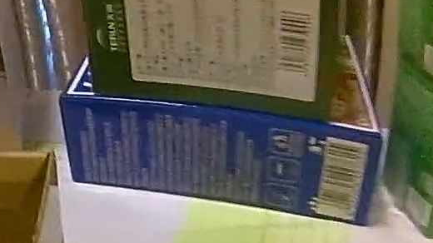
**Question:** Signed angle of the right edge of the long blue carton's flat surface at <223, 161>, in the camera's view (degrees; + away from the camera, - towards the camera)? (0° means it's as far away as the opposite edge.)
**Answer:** -5

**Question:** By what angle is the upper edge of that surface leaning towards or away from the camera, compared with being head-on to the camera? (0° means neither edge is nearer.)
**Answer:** Towards by 31°

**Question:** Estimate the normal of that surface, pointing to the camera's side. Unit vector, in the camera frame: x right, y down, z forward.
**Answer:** x=-0.08, y=0.46, z=-0.89

